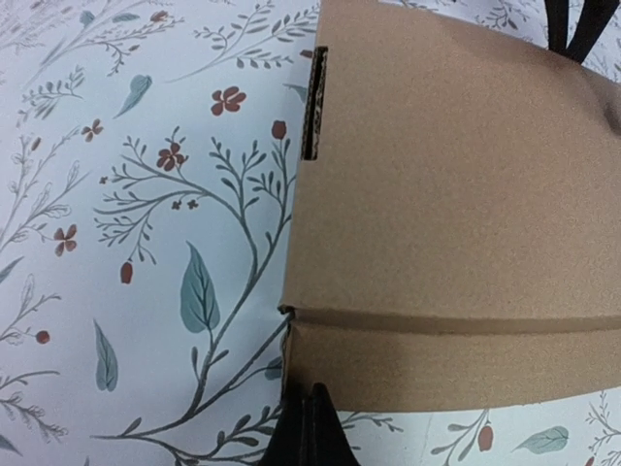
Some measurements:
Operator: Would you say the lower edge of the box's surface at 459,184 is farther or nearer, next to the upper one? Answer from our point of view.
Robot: Nearer.
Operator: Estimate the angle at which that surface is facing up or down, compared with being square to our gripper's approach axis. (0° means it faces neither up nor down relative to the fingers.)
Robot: Up by 44°.
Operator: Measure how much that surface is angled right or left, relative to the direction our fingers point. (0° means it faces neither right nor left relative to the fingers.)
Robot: Right by 1°.
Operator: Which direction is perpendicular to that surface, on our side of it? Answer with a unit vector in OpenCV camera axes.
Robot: x=0.02, y=-0.31, z=-0.95
